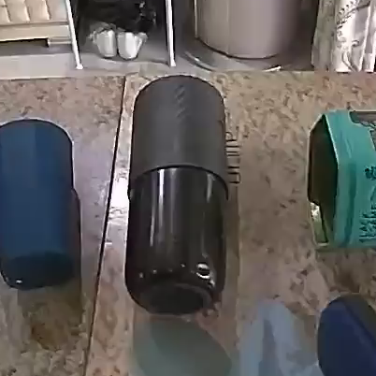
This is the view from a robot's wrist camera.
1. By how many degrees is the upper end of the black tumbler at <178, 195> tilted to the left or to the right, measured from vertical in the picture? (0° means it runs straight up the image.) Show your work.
Ends: upper <177, 76>; lower <177, 314>
Result: 0°
